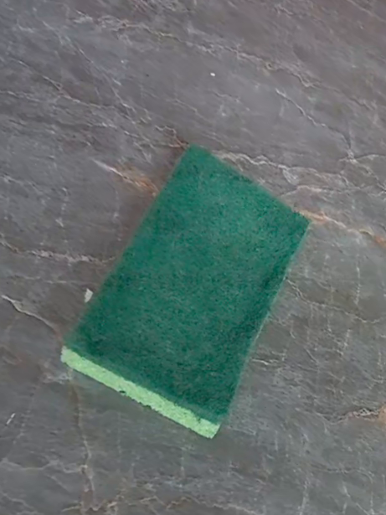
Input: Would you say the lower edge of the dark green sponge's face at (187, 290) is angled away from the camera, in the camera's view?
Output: No.
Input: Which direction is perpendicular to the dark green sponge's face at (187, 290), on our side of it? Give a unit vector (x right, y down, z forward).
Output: x=0.25, y=-0.49, z=-0.84
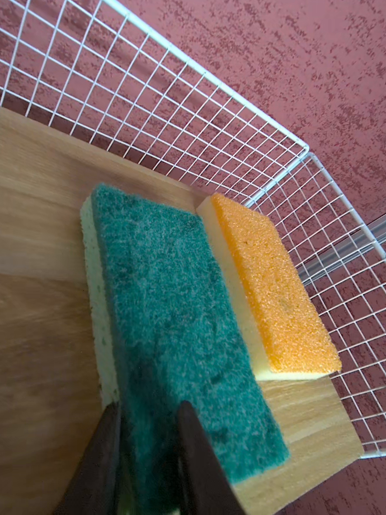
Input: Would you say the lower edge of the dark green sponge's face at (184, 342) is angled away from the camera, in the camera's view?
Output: No.
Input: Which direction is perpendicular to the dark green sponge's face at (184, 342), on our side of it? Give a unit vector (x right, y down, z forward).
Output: x=0.60, y=-0.54, z=-0.59
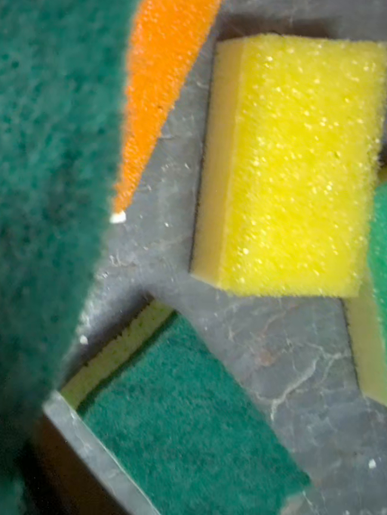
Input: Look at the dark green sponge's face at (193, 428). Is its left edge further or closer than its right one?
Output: Closer.
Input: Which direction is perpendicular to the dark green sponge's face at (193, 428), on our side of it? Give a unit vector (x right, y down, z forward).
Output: x=0.68, y=0.24, z=-0.69
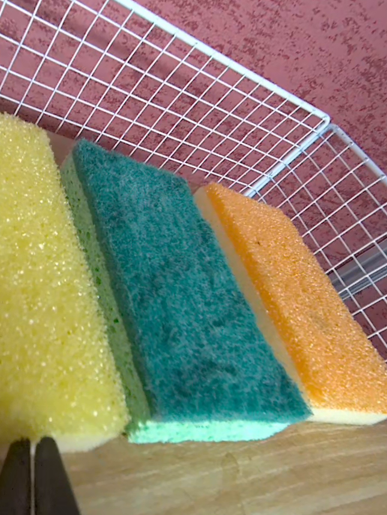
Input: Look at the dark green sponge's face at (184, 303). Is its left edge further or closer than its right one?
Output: Closer.
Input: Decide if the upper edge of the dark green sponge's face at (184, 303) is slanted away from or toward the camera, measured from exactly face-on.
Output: Away.
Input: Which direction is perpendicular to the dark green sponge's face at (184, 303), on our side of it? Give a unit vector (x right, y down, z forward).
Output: x=0.65, y=-0.60, z=-0.46
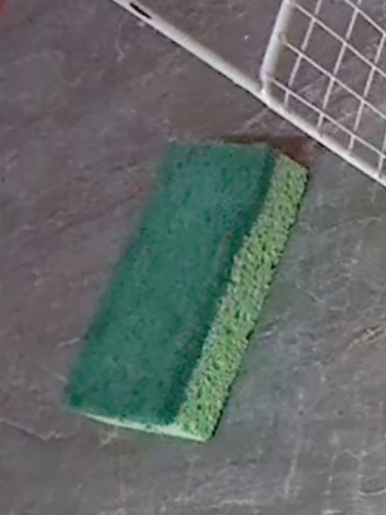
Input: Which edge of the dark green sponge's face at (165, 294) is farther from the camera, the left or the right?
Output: Left.
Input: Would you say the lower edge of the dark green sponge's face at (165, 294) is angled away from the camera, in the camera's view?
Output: No.
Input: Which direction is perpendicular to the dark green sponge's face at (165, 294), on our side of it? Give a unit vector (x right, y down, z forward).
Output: x=-0.77, y=-0.39, z=-0.50
